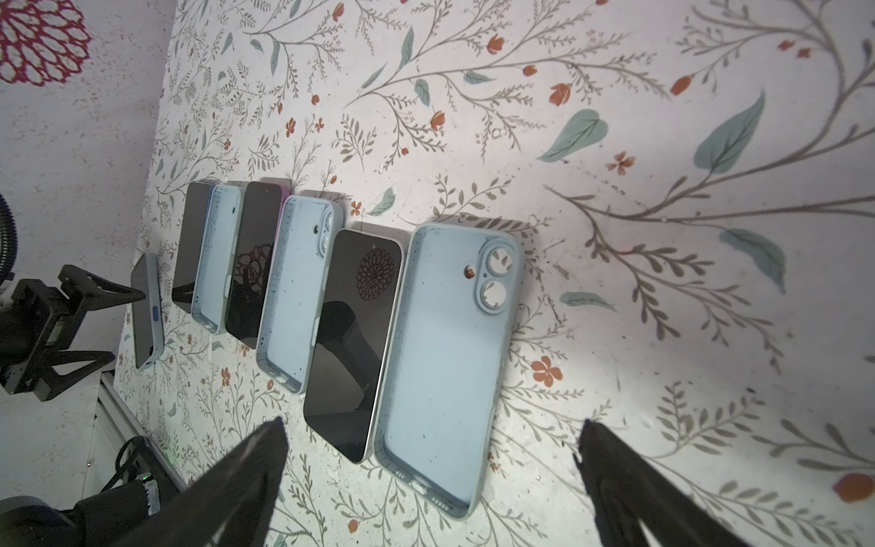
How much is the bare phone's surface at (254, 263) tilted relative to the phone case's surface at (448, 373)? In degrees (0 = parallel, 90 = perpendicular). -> 2 degrees.
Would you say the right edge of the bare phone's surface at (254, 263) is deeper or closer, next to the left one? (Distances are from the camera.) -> Closer.
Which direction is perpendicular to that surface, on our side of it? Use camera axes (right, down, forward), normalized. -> (-0.52, -0.05, -0.85)
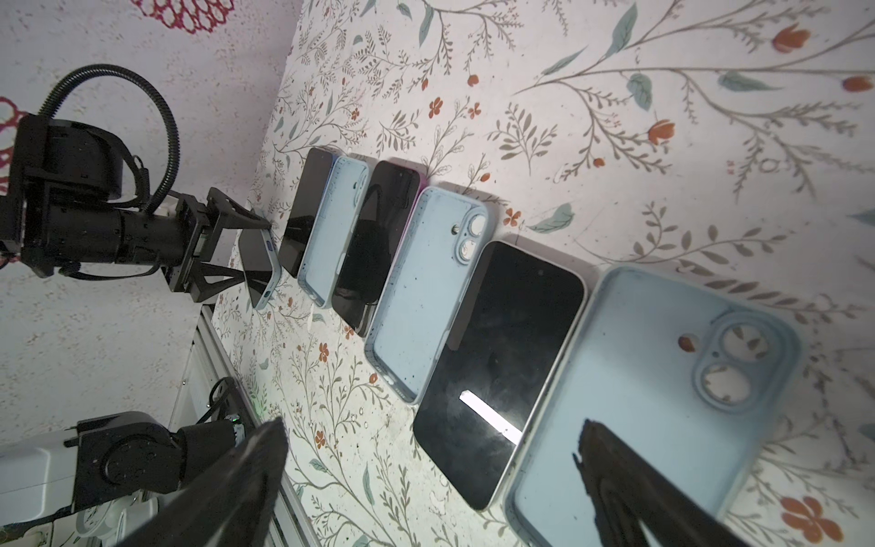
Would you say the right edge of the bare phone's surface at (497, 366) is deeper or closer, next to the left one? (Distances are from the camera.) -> Closer.
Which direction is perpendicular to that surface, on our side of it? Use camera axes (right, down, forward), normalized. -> (-0.62, -0.13, -0.77)
